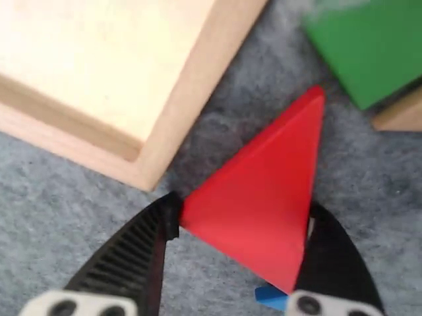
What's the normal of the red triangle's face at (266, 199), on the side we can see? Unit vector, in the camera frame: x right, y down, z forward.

(-0.10, 0.56, -0.83)

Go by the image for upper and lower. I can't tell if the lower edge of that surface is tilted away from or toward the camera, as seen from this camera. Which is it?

Away.

